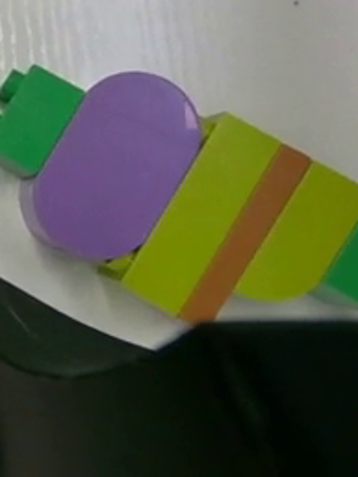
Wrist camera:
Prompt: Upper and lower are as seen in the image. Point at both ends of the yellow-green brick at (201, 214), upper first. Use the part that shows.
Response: (252, 124) and (151, 301)

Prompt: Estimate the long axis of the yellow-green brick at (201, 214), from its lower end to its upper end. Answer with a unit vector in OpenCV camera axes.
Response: [0.47, -0.87, 0.12]

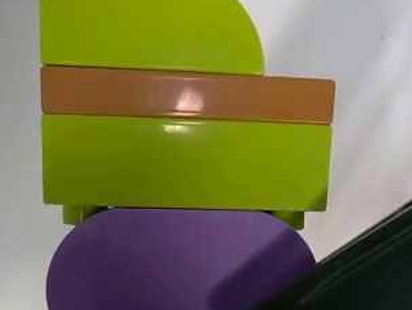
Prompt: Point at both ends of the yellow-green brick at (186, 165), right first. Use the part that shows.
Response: (329, 170) and (42, 160)

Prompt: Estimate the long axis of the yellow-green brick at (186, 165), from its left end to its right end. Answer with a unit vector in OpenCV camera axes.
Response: [1.00, 0.04, 0.08]

